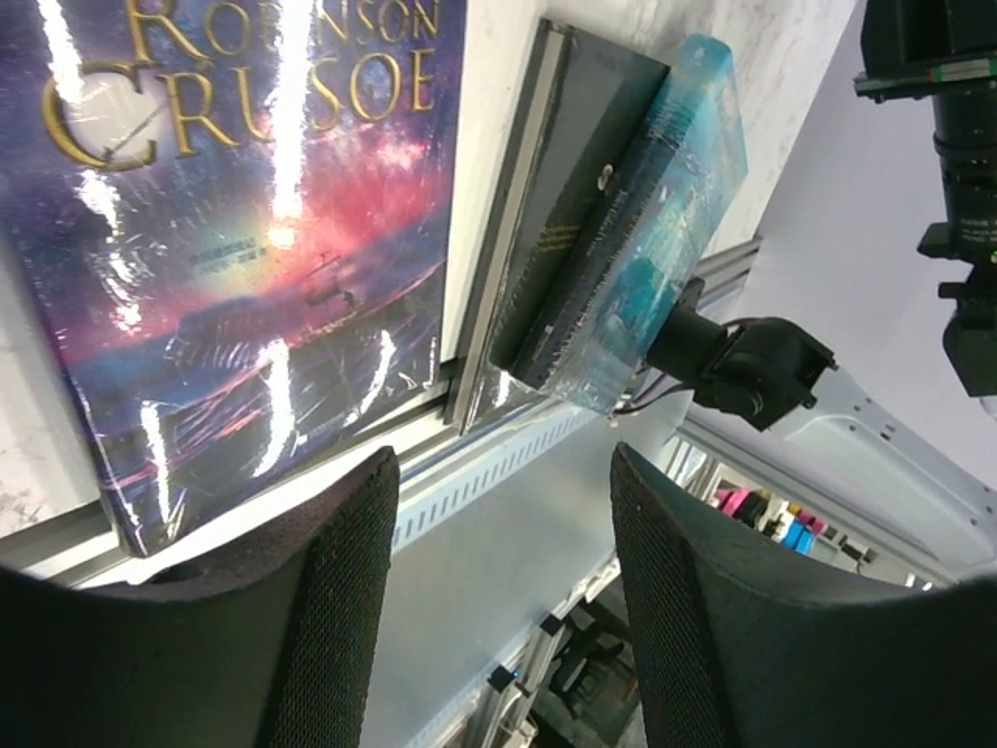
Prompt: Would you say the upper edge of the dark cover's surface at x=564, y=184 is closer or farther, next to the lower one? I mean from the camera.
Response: closer

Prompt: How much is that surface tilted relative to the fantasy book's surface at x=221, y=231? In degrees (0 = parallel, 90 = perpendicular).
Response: 3°

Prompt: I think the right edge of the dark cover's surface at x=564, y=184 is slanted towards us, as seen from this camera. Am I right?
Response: no

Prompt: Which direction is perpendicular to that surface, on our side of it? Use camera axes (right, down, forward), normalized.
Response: [0.74, 0.45, -0.49]

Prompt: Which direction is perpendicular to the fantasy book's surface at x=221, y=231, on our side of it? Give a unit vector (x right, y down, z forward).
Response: [0.76, 0.47, -0.45]

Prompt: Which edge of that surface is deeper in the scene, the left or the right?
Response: the right edge

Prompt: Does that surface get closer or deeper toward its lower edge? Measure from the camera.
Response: deeper

